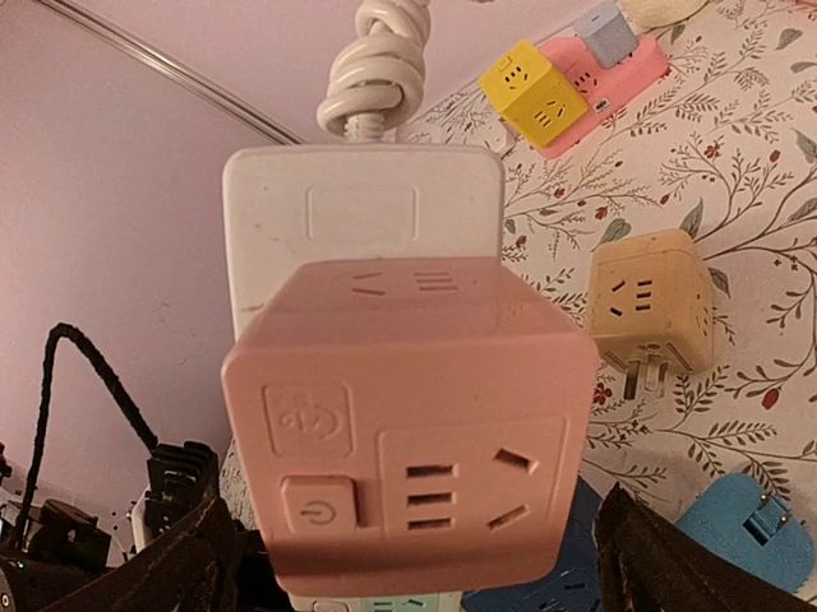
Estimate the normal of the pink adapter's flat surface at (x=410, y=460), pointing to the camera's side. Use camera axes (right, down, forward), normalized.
(0.09, 0.26, -0.96)
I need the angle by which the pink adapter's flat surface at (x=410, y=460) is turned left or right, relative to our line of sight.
7 degrees right
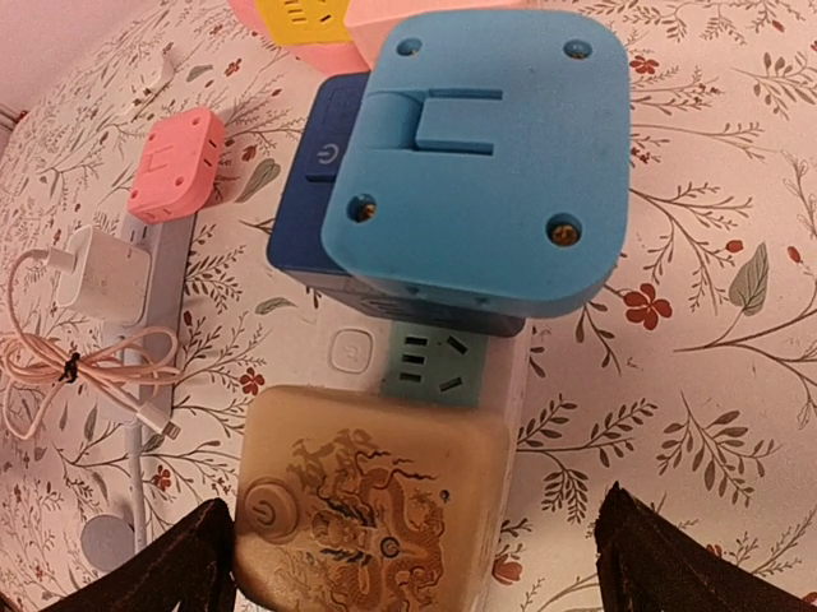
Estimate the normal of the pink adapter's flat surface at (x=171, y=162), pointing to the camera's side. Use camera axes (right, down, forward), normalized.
(-0.23, -0.24, -0.94)
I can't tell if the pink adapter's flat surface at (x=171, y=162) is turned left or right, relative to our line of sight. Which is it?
left
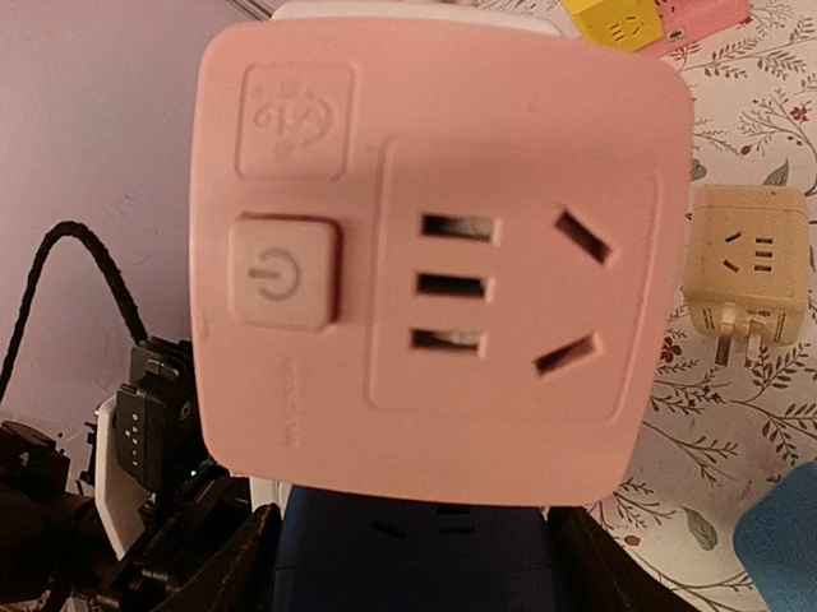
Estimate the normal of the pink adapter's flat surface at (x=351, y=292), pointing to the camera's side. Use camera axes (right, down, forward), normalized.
(-0.02, 0.25, -0.97)
